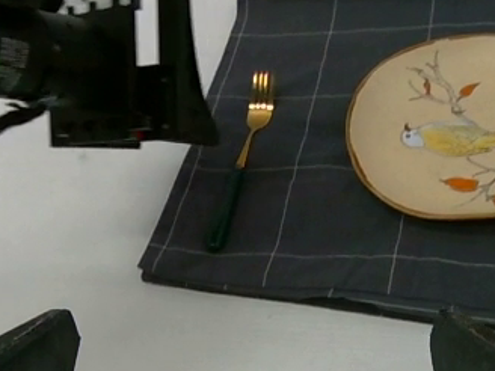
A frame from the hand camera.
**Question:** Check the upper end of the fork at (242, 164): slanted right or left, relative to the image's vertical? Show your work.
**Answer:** Ends: upper (271, 73); lower (213, 252)
Result: right

